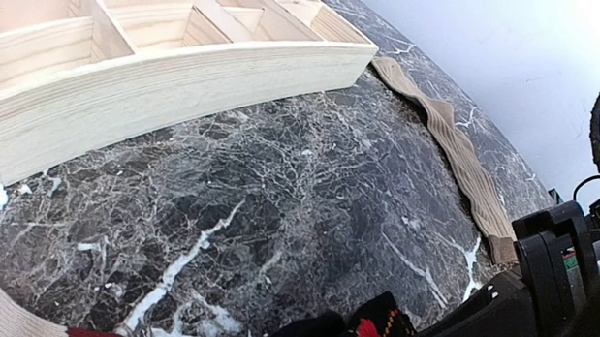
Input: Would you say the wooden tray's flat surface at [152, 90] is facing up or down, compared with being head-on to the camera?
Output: Down.
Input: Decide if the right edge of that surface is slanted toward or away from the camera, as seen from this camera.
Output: Away from the camera.
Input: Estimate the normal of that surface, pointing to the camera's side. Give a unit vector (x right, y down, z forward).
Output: [0.62, 0.73, -0.29]
